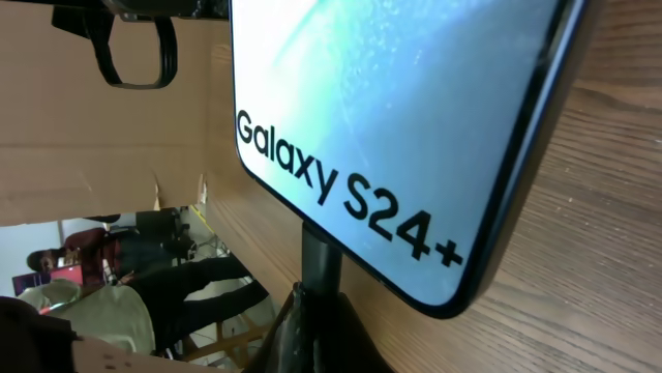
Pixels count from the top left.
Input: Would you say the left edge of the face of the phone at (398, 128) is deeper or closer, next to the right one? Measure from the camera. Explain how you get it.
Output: Normal (right, down, forward): x=-0.68, y=0.22, z=-0.70
Result: deeper
